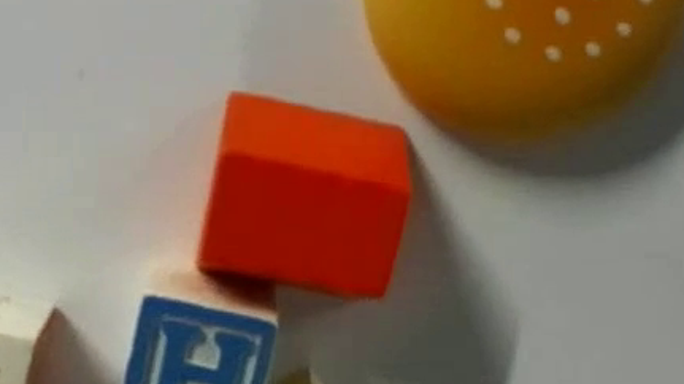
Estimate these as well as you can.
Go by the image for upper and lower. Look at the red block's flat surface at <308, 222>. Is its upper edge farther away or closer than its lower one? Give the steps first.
Normal (right, down, forward): (0.06, 0.19, -0.98)
Result: Closer
